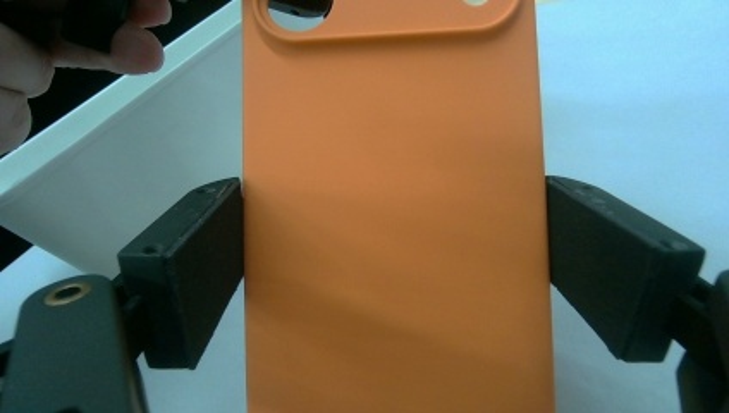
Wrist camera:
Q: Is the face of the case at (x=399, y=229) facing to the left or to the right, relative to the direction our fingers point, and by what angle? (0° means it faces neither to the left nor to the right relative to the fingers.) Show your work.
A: Normal (right, down, forward): [-0.06, -0.19, -0.98]
Fingers: [-0.01, -0.29, 0.96]
Result: left by 5°
